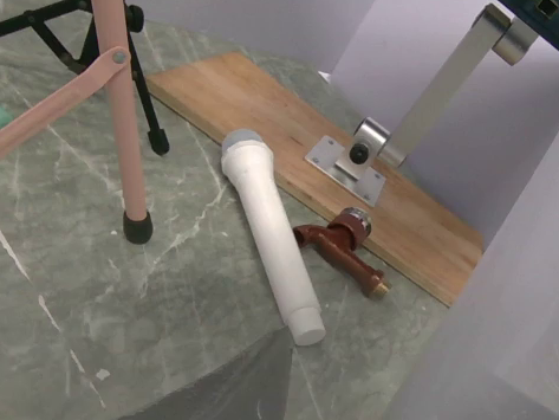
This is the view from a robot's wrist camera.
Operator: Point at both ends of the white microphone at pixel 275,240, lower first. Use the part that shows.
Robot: 310,344 and 238,129
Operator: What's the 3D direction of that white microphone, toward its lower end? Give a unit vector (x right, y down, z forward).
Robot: (0.25, 0.73, -0.64)
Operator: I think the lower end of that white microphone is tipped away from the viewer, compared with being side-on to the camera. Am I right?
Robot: nope
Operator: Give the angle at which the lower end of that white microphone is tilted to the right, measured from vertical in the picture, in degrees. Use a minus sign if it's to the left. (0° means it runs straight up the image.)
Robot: 19
